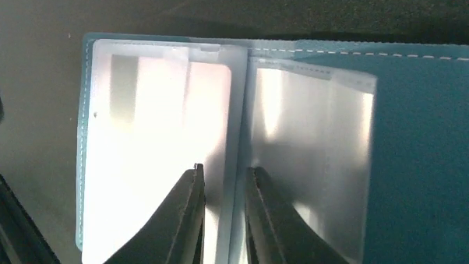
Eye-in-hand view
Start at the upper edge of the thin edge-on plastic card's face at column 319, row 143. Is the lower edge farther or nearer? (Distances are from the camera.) farther
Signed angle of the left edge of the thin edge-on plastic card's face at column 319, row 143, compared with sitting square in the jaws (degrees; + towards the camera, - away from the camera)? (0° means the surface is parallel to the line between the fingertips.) -36
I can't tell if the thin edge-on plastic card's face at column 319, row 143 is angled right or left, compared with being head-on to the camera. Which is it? left
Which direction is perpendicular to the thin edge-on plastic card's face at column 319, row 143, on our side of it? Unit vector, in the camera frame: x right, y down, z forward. [-0.56, 0.14, -0.82]
